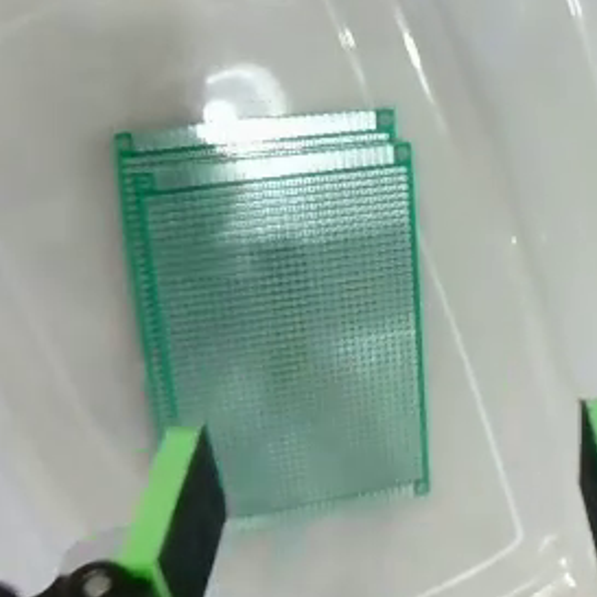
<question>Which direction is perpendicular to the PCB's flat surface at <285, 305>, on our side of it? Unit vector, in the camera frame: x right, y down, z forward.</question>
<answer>[0.18, 0.30, -0.94]</answer>
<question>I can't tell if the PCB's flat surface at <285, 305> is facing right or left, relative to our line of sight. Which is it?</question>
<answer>right</answer>
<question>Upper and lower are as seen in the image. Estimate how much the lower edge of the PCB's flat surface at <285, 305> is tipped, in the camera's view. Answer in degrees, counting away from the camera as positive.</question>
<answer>18</answer>
